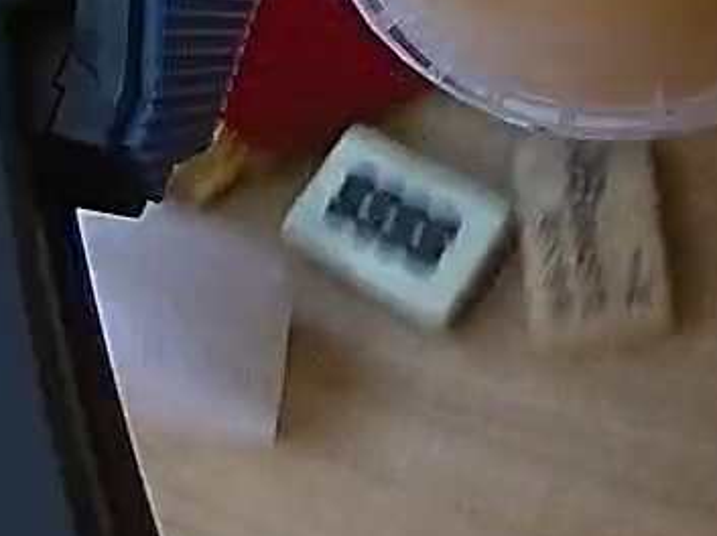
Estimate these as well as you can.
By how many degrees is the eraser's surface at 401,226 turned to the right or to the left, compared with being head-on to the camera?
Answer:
15 deg to the left
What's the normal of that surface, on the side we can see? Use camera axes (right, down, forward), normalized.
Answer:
(-0.28, -0.20, -0.94)
